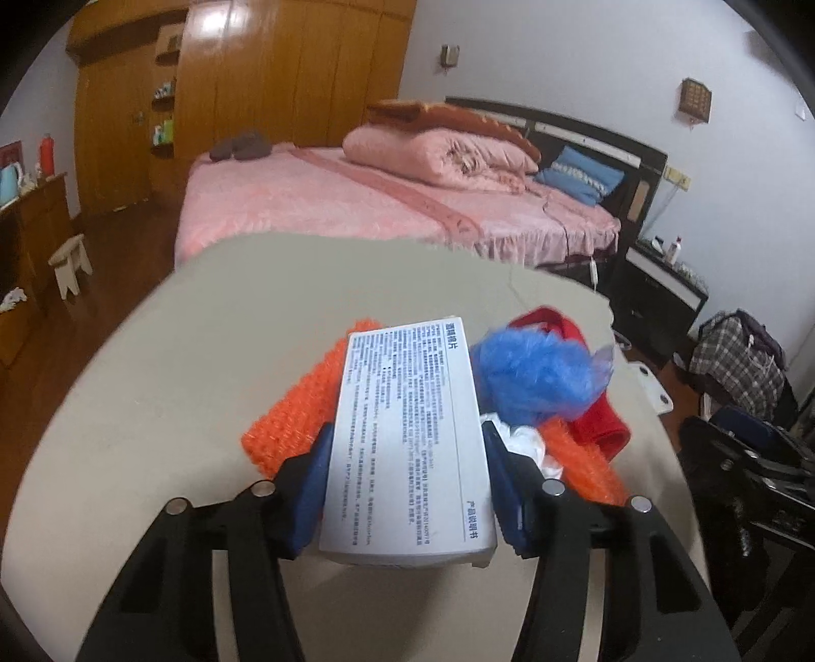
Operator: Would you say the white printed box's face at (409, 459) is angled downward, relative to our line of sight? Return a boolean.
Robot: false
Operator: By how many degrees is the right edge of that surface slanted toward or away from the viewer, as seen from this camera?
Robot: toward the viewer by 9°
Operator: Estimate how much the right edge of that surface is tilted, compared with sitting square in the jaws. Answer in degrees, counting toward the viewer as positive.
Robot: 9
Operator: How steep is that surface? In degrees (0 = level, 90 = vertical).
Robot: 18°
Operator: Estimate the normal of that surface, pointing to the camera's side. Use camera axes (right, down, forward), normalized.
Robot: [-0.15, -0.75, -0.64]
